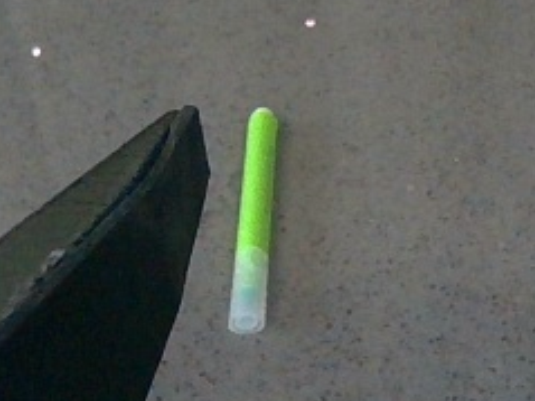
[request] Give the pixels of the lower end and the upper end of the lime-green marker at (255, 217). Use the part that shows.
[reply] (246, 332) and (263, 108)
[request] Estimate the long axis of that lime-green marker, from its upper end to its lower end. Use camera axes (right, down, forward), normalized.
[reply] [-0.03, 0.74, -0.67]
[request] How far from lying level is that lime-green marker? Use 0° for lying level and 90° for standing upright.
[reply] 3 deg.
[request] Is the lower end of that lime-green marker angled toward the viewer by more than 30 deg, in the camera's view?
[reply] Yes.
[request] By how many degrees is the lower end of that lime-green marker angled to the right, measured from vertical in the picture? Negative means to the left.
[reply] -4
